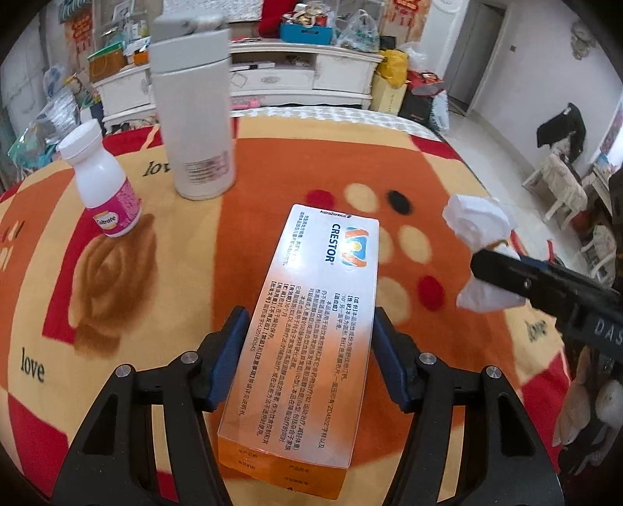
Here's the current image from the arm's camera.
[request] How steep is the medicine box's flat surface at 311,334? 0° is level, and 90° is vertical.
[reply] 5 degrees
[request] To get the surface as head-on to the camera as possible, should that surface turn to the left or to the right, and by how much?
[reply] Turn it to the left by 3 degrees
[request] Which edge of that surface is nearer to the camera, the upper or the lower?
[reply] The lower edge
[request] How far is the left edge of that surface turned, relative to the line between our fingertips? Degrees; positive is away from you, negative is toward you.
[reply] -2
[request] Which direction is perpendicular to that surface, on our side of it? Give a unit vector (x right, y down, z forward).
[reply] x=0.06, y=-0.59, z=-0.81
